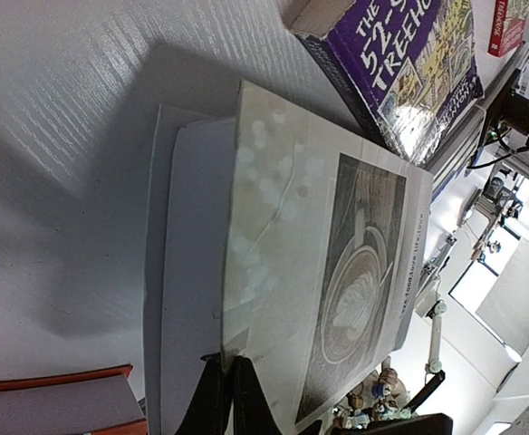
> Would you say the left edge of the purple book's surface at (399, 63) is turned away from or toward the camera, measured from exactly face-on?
toward
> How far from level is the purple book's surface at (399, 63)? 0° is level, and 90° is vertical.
1°
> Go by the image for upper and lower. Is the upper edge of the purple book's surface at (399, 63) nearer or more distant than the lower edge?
nearer
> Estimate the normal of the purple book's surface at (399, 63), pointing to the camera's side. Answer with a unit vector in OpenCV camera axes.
(0.59, 0.58, -0.57)
